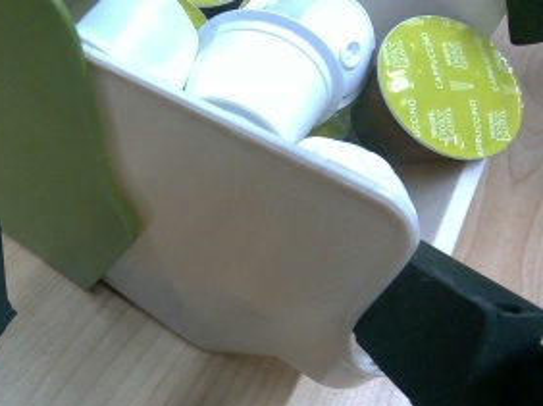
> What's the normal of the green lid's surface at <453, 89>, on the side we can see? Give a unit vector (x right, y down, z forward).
(0.33, -0.35, -0.88)
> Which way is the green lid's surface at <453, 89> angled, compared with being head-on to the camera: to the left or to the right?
to the right
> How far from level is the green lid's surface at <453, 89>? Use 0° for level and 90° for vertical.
20°
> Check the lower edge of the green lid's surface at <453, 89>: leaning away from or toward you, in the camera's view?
toward me
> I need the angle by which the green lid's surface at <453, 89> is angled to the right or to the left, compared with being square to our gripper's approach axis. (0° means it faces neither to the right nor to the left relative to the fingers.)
to the right by 3°
